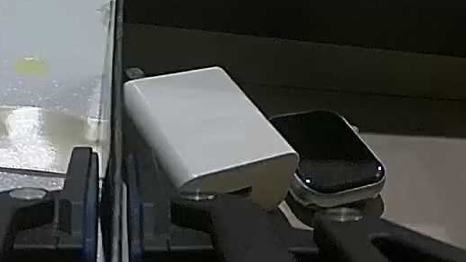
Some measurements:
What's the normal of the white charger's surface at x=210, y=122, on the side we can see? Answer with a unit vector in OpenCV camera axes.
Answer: (0.22, -0.76, -0.61)
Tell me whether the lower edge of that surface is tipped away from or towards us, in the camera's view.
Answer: Towards.
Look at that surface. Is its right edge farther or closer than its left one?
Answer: Farther.
